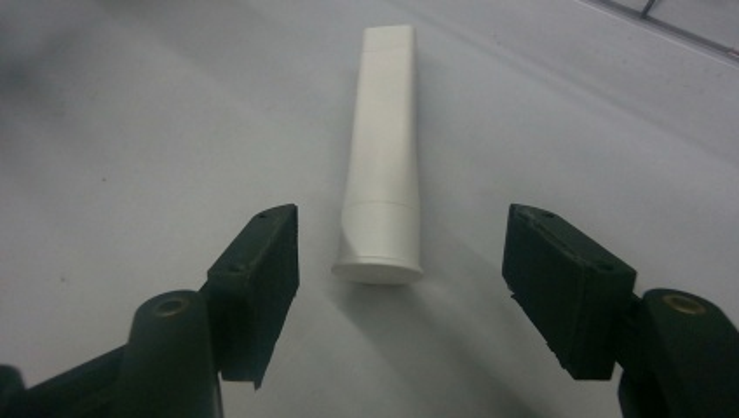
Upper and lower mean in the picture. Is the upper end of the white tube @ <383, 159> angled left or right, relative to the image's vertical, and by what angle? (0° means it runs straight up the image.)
right by 1 deg

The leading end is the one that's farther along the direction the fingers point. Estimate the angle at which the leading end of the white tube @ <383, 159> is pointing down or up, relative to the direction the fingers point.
up by 51 deg

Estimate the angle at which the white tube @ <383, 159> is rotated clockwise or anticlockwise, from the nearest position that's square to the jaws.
clockwise by 2 deg

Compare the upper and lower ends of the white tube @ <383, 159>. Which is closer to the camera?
the lower end

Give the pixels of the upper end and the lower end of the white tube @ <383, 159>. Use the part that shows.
<385, 26> and <381, 282>

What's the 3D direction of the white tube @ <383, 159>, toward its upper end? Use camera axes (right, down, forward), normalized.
[0.03, -0.94, 0.35]

